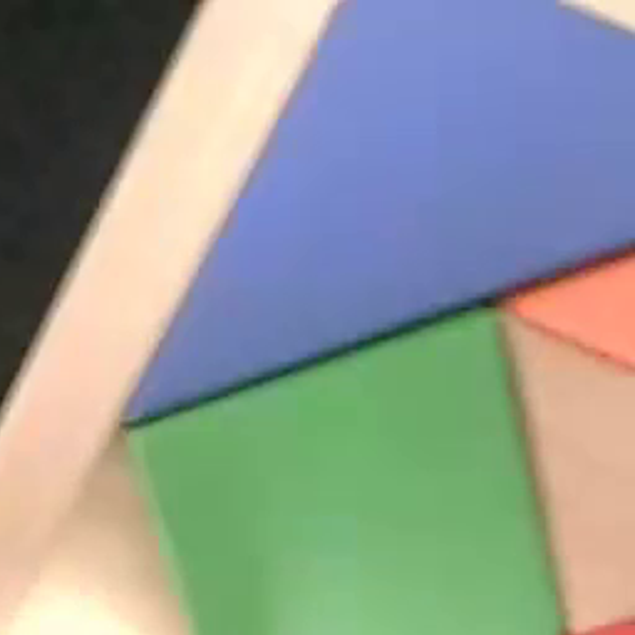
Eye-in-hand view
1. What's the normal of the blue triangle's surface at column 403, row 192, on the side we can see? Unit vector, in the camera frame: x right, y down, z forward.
[0.26, 0.10, -0.96]
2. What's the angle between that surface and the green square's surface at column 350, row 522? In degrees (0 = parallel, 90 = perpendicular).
1°
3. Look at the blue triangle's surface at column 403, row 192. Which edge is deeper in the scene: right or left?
right
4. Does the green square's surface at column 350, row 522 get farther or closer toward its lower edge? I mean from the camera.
farther
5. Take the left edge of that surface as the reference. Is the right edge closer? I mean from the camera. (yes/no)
no
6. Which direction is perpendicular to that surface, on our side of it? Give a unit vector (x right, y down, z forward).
[0.25, 0.09, -0.96]
